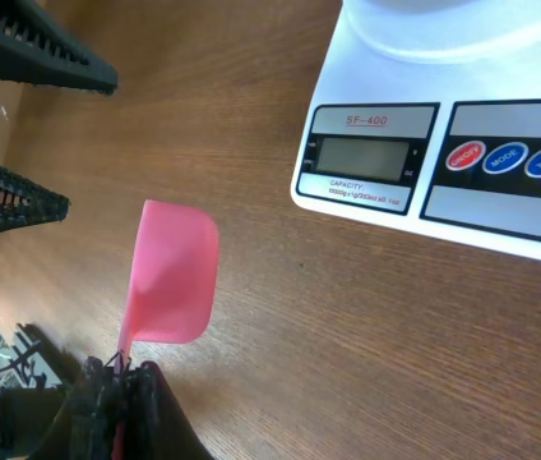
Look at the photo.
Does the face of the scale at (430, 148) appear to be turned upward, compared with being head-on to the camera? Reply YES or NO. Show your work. Normal (right, down, forward): [-0.63, -0.07, -0.78]
Result: YES
